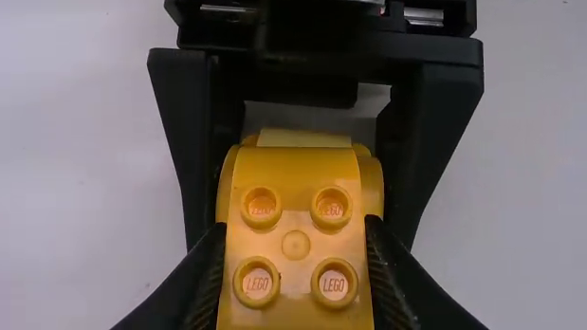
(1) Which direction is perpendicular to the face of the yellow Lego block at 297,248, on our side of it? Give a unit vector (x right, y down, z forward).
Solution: [0.01, -0.33, -0.95]
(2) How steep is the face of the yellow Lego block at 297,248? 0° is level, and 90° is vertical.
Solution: 8 deg
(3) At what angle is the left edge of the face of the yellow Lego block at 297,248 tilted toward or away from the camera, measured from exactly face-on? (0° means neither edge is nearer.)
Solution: Toward by 1 deg
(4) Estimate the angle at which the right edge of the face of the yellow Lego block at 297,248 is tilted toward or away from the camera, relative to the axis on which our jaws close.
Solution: Away by 1 deg
